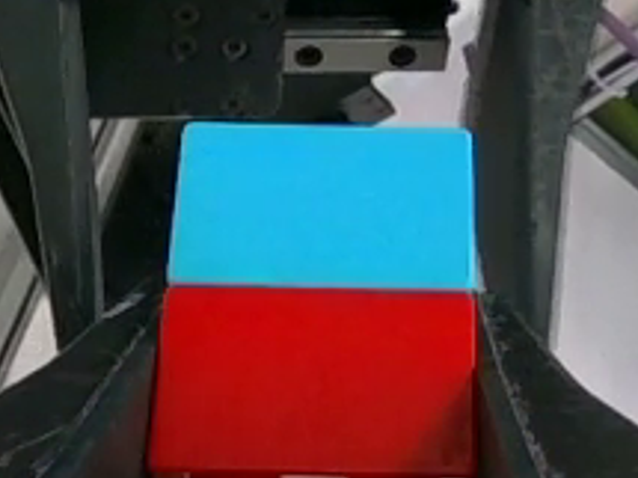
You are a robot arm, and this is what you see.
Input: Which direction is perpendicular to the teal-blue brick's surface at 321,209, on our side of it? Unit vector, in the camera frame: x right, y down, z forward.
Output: (-0.04, -0.40, -0.92)
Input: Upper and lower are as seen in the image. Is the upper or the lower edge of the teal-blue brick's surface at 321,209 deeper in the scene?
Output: The upper edge.
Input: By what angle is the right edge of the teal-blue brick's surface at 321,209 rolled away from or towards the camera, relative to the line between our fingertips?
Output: 0°.
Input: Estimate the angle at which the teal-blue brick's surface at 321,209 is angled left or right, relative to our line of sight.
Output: 2° left.
